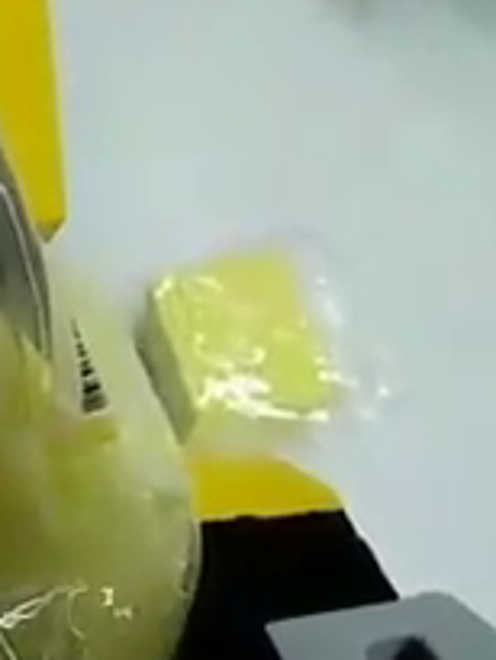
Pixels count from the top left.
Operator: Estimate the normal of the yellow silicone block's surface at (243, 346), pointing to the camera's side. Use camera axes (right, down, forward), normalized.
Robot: [0.17, -0.57, -0.80]
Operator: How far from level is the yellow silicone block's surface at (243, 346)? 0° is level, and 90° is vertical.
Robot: 1 degree
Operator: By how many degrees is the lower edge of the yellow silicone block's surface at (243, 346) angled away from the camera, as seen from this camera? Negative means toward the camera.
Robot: -34
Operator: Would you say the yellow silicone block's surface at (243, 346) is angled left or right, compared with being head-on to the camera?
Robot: right
